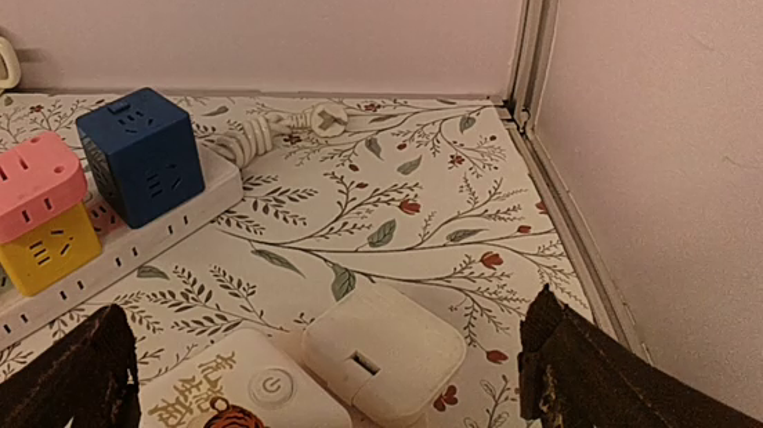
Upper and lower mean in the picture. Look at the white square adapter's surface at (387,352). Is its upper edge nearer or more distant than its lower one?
More distant
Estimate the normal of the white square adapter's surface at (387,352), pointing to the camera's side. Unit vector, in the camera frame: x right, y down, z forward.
(0.03, -0.72, -0.69)
